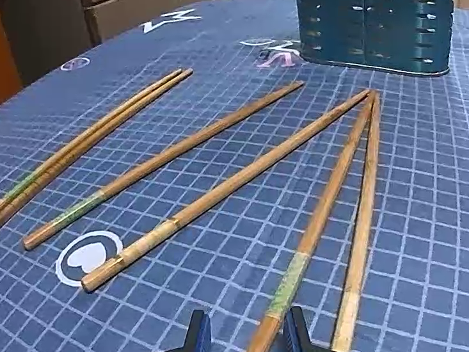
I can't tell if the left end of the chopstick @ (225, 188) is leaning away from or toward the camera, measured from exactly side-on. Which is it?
Toward the camera
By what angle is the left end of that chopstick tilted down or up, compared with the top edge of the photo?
35 deg down
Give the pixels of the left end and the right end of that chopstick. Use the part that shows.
(83, 289) and (369, 91)
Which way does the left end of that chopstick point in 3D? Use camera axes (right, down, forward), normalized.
[-0.71, 0.48, -0.52]
